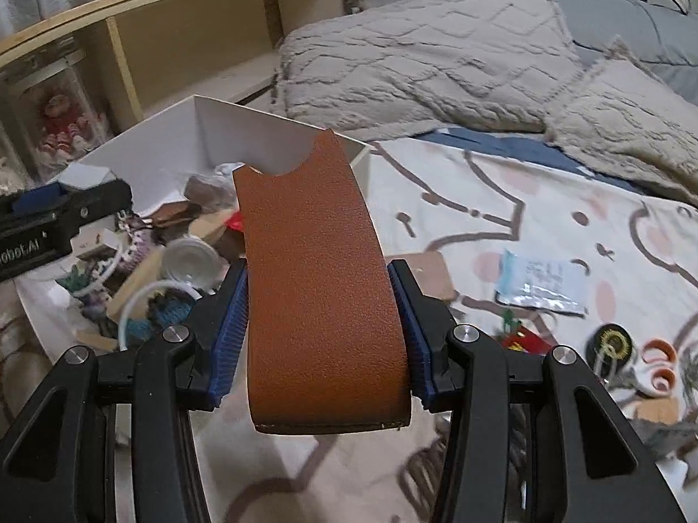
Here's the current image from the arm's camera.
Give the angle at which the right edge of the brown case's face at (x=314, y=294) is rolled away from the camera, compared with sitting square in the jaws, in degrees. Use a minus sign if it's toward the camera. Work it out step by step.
Normal (right, down, forward): x=-0.01, y=-0.48, z=-0.88
Line between the fingertips: x=1.00, y=-0.01, z=0.09
Result: -5
